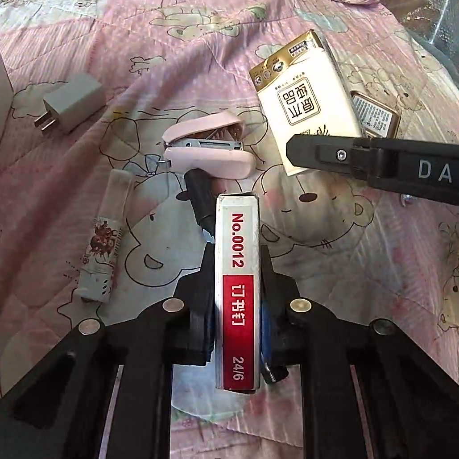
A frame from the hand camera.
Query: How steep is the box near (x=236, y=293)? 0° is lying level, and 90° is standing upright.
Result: 16°.
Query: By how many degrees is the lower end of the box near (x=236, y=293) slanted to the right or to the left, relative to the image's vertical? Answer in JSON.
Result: {"direction": "right", "degrees": 1}
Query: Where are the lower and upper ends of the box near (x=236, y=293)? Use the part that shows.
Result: (x=237, y=391) and (x=235, y=194)
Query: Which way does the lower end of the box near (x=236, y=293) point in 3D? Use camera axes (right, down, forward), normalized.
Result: x=0.01, y=1.00, z=-0.09
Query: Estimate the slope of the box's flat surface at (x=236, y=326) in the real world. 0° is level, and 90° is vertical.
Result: 23°.
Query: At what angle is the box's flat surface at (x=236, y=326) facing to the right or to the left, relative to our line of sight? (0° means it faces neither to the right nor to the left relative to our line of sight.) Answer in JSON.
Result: {"direction": "left", "degrees": 2}
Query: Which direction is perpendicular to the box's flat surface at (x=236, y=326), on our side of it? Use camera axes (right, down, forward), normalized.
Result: x=-0.05, y=-0.06, z=-1.00
